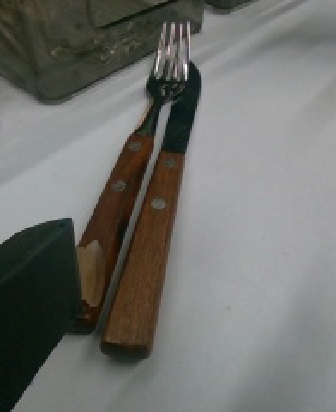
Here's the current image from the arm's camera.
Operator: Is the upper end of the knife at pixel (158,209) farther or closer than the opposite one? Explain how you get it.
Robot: Ends: upper (195,65); lower (121,358)
Axis, lower to upper (right, down, forward): (0.16, -0.69, 0.70)
Result: Farther.
